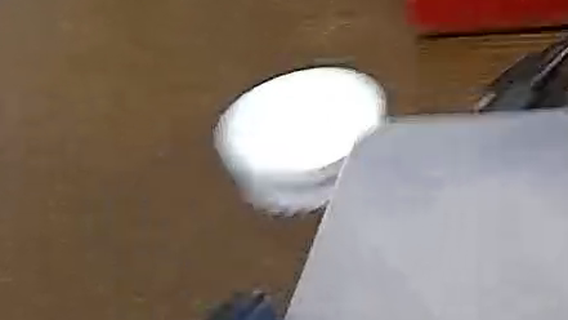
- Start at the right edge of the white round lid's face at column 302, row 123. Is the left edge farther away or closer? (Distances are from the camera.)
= farther away
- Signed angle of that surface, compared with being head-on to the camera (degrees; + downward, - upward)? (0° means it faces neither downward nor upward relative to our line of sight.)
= -47
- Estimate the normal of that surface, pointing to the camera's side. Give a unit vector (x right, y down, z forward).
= [-0.21, -0.69, -0.69]
